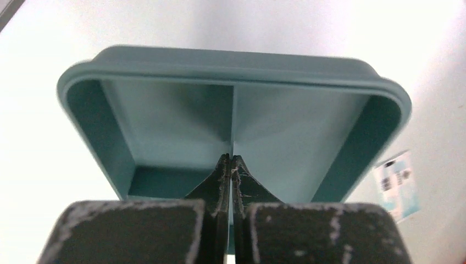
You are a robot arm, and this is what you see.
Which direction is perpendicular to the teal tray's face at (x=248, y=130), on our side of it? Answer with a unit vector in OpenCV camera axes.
(-0.07, 0.68, -0.73)
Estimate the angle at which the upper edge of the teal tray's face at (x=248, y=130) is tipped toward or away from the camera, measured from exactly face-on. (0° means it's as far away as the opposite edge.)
43° toward
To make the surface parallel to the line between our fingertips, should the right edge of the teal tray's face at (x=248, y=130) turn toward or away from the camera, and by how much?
turn it 4° away from the camera
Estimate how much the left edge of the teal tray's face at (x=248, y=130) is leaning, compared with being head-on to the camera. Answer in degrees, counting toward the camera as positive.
-1
